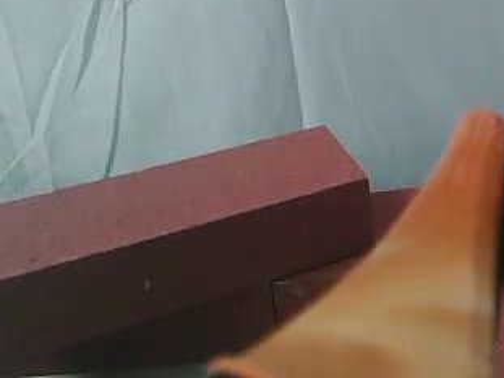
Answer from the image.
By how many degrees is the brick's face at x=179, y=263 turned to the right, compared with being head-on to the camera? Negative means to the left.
7
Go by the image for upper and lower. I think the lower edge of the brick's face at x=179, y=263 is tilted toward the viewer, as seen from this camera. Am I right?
no
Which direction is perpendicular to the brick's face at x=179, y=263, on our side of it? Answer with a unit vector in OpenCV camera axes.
x=0.17, y=0.35, z=-0.92
